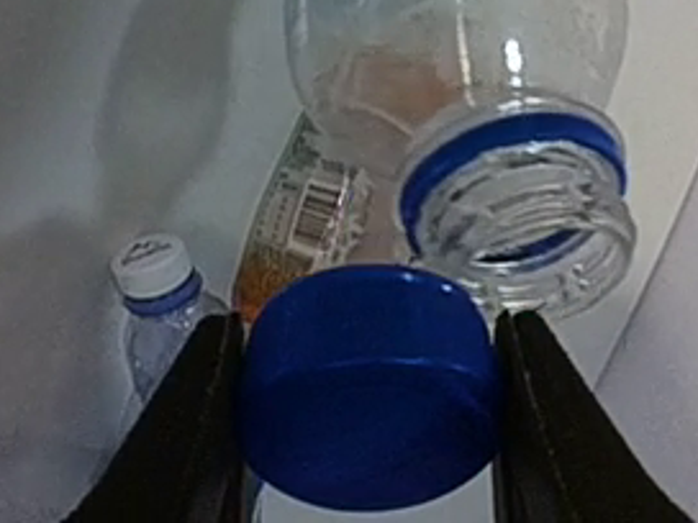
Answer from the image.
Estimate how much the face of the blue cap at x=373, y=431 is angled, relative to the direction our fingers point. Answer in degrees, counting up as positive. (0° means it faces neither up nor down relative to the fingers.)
13
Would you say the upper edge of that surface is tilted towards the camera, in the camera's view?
Yep.
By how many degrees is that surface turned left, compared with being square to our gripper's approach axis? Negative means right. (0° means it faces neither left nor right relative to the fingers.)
0
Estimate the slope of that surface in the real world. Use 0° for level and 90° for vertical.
45°.
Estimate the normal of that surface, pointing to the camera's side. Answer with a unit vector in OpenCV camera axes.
x=-0.01, y=0.58, z=-0.82
